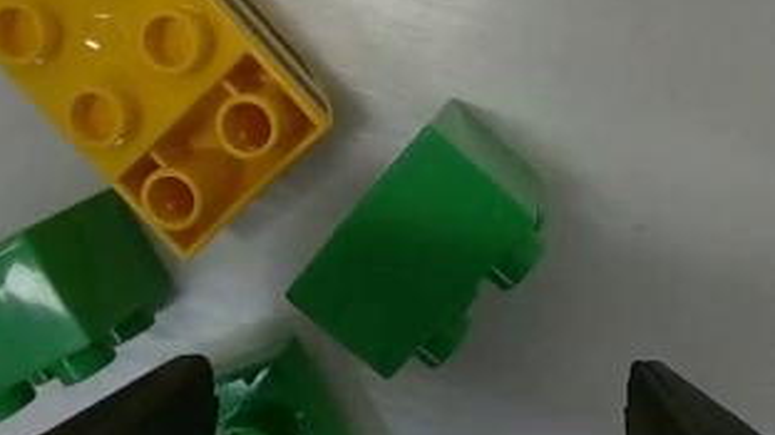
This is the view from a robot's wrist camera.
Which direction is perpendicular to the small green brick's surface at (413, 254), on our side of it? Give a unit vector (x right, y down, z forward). x=-0.16, y=0.22, z=-0.96
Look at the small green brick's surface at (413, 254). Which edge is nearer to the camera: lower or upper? upper
